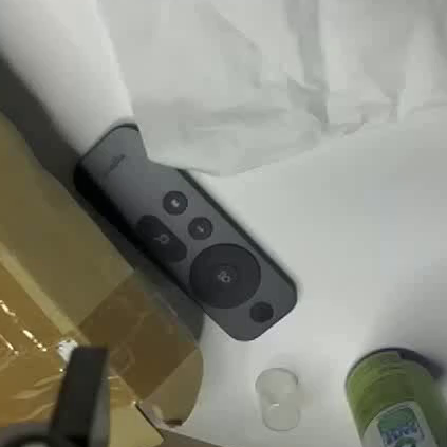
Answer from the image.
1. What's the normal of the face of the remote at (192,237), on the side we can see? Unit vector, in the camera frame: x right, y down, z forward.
x=0.02, y=0.35, z=-0.94
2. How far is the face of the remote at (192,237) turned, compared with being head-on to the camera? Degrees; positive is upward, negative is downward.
-22
